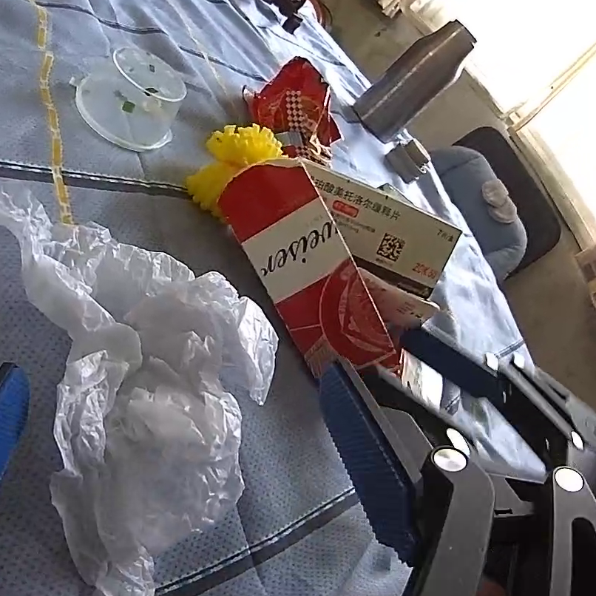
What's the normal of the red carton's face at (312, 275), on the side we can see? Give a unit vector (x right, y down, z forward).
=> [-0.26, 0.23, -0.94]
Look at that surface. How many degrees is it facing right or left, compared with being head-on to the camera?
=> Left by 13 degrees.
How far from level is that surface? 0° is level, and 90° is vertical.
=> 77 degrees.
